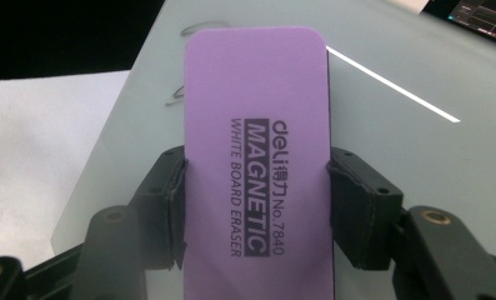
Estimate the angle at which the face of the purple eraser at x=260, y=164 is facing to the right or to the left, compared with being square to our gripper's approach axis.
to the left by 6°

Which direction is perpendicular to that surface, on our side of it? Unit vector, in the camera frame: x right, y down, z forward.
(-0.03, -0.03, -1.00)

